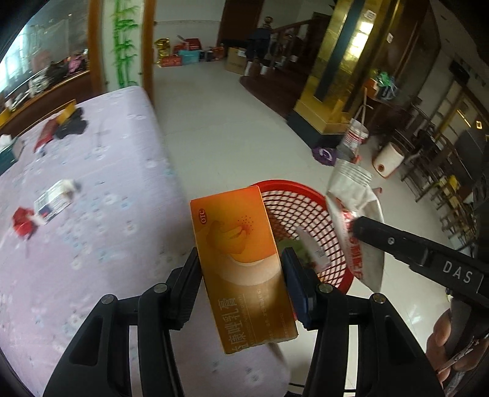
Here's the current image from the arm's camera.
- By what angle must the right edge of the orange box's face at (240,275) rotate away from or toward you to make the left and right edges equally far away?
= Turn it toward me by 4°.
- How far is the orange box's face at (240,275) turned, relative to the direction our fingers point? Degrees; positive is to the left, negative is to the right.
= -5
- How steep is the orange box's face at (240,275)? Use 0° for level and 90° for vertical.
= 14°.
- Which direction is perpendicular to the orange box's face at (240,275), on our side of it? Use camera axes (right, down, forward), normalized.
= (0.10, -0.37, -0.92)
